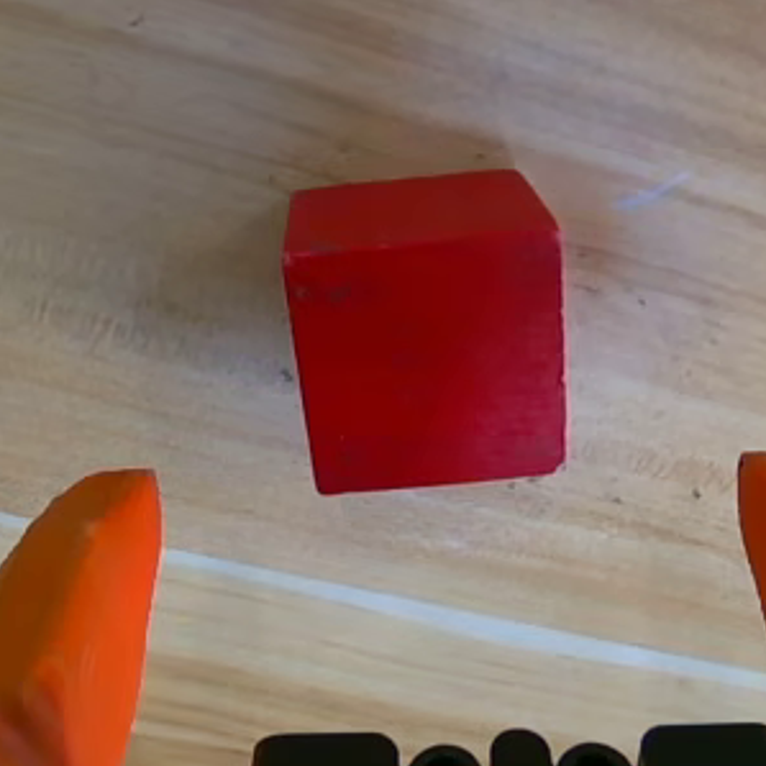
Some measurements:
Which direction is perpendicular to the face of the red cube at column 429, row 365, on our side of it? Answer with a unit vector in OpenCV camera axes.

[0.04, 0.39, -0.92]

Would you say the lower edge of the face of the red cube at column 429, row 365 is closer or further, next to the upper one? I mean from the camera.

further

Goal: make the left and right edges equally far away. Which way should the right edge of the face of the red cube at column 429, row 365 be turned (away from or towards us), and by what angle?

turn it towards us by 5°

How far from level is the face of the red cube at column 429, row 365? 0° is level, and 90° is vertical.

0°

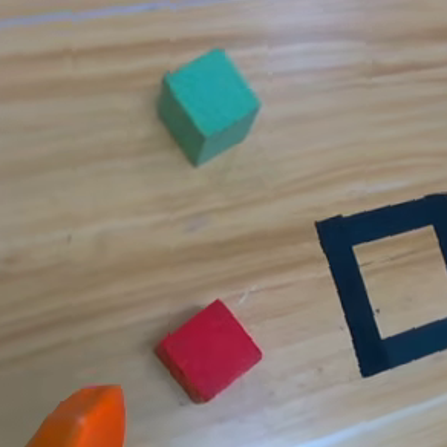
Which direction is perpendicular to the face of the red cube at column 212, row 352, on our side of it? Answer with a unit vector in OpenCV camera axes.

[0.19, -0.35, -0.92]

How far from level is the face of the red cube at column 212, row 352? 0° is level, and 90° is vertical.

2°

